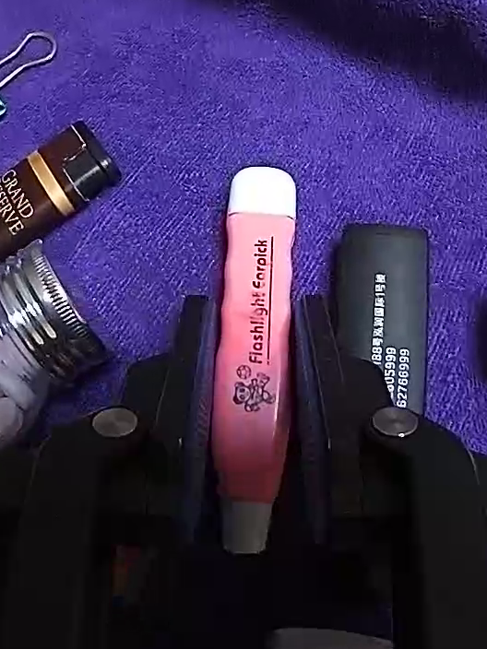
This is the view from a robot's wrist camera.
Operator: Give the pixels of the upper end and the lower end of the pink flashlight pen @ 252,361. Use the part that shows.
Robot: 262,166 and 243,554
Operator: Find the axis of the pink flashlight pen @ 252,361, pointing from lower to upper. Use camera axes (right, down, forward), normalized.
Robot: [0.05, -0.96, 0.28]
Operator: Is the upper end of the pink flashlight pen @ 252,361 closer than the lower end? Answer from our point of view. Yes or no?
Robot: no
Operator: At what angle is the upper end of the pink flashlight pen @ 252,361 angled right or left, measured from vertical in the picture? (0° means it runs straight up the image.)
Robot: 3 deg right
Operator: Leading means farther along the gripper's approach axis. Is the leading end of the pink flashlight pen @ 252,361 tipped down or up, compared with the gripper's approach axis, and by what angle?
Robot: 43 deg up
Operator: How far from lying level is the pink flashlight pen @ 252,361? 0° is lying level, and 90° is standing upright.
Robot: 1 deg
